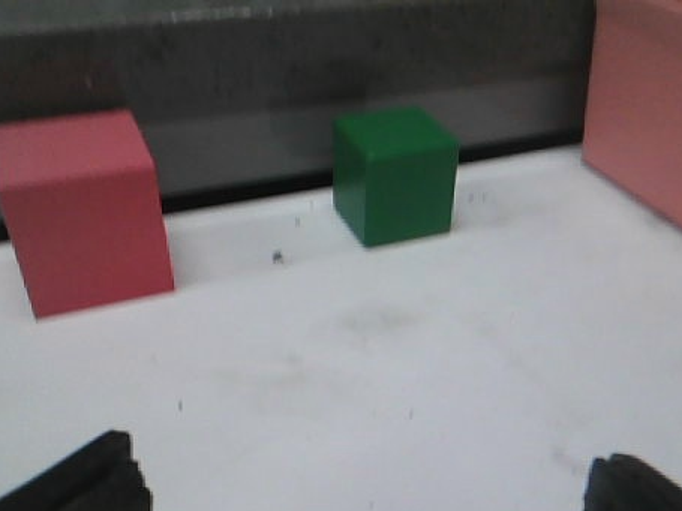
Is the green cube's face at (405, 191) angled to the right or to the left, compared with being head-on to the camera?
to the right
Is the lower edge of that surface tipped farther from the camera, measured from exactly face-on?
yep
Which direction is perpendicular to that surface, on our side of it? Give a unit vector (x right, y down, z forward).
(0.31, 0.51, -0.80)
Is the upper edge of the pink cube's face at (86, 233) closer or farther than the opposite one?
closer
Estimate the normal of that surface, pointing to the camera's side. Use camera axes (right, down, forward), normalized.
(0.34, 0.49, -0.80)
